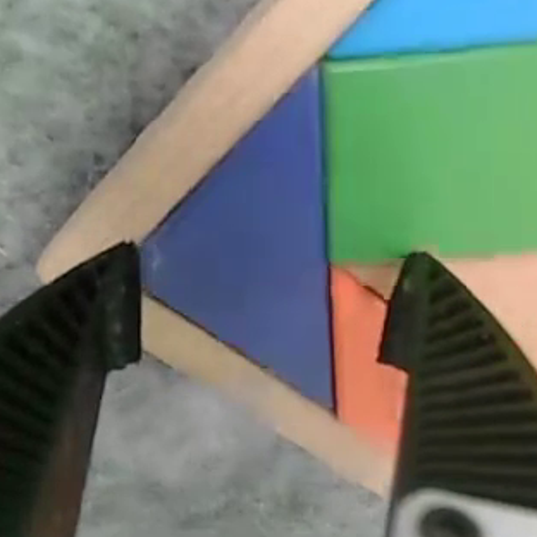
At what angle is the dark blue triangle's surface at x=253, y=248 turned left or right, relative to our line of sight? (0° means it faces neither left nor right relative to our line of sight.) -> right by 5°
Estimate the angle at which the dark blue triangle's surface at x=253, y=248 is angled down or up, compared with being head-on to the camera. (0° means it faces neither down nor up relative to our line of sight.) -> down by 36°
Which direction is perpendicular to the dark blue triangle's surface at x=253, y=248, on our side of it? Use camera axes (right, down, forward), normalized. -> (0.09, 0.61, -0.79)
